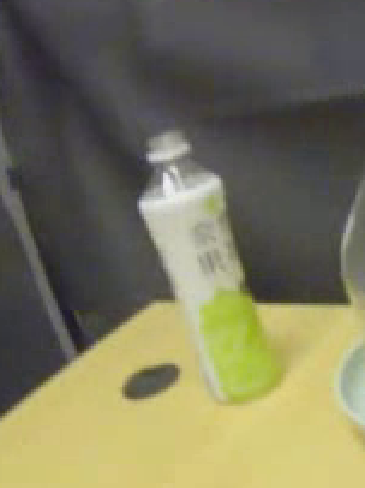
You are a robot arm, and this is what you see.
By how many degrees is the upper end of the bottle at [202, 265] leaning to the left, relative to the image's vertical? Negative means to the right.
18
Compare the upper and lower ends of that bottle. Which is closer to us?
The upper end.
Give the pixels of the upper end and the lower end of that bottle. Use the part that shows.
[165, 131] and [252, 397]
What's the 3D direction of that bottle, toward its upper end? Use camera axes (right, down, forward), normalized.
(-0.30, -0.94, -0.18)
